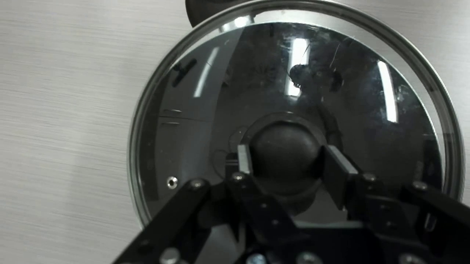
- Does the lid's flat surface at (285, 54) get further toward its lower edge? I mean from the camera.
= no
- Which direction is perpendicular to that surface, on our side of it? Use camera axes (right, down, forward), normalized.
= x=-0.09, y=-0.09, z=-0.99
